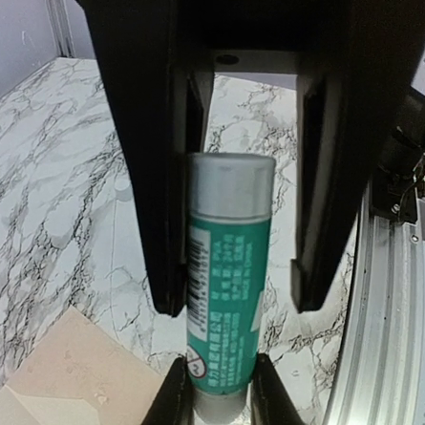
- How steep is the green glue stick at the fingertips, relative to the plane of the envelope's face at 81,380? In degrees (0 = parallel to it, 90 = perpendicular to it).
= 52°
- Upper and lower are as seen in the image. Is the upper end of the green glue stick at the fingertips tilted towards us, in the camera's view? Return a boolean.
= True
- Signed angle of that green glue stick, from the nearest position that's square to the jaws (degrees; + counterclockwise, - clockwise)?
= -4
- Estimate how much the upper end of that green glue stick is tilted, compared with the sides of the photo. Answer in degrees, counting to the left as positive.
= -3
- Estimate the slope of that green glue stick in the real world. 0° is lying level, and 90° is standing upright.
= 53°
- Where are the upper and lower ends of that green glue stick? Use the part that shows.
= 233,153 and 217,424
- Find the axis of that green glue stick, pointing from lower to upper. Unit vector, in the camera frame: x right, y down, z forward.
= x=0.04, y=-0.97, z=-0.26
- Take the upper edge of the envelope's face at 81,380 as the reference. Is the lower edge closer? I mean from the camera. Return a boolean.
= True
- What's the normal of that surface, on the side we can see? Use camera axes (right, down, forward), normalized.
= x=0.00, y=-0.60, z=-0.80
